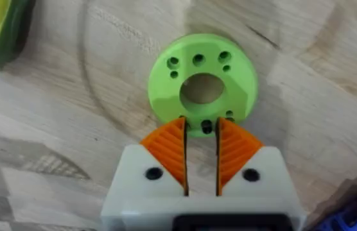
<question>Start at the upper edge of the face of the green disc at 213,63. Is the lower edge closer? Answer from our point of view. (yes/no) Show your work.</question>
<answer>Normal (right, down, forward): [-0.06, 0.52, -0.85]
Result: No</answer>
